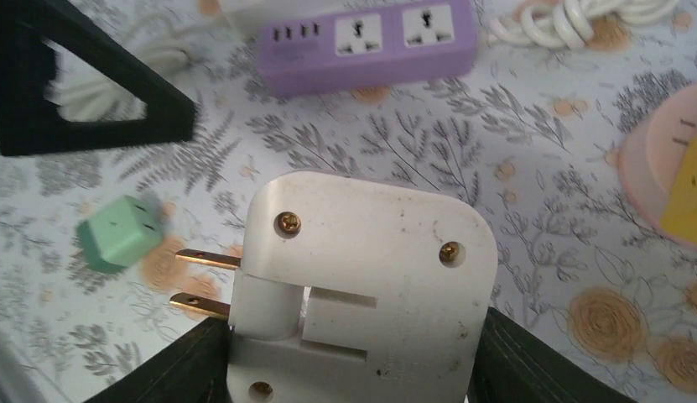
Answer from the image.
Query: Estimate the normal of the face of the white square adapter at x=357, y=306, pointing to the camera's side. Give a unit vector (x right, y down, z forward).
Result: x=-0.03, y=0.12, z=-0.99
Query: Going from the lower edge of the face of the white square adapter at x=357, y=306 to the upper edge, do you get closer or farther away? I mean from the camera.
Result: Closer
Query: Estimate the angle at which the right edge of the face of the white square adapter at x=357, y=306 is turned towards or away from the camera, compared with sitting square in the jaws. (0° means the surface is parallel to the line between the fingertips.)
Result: 0 deg
